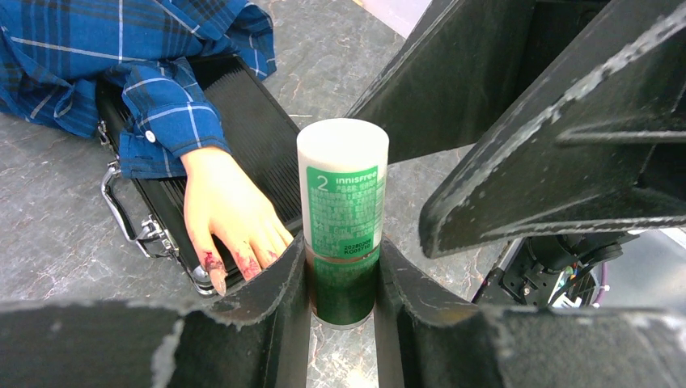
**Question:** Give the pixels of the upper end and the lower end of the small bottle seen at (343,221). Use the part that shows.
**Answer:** (343,118) and (343,328)

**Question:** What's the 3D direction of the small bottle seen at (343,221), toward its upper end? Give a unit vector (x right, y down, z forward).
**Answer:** x=0.00, y=-0.83, z=-0.56

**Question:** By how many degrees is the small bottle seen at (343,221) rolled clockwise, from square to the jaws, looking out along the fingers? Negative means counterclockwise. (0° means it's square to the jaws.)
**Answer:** 1

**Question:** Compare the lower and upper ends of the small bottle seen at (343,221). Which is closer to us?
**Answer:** Upper

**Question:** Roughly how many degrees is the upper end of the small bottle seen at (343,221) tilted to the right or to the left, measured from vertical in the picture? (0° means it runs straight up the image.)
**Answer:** 0°

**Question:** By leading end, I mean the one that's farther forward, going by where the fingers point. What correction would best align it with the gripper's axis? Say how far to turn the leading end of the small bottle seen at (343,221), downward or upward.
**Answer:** Turn it 74° down

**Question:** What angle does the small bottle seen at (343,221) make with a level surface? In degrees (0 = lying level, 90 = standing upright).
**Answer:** 63°

